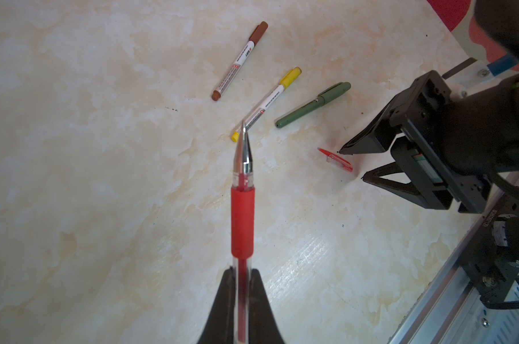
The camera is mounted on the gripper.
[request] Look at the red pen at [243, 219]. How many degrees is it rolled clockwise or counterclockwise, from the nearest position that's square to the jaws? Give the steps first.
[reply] Ends: upper [244, 121]; lower [241, 343]
Axis, lower to upper (right, down, forward): x=0.03, y=-0.98, z=-0.19
Fingers: x=-0.10, y=-0.46, z=0.88
Result: Clockwise by 1 degree
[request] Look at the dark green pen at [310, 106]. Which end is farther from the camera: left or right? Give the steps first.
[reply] Ends: right [350, 83]; left [276, 126]
Axis, left to right (right, down, forward): x=0.79, y=-0.49, z=0.38
Result: Right
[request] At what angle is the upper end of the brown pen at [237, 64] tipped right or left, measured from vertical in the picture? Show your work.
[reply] Ends: upper [265, 22]; lower [213, 100]
Result: Right by 34 degrees
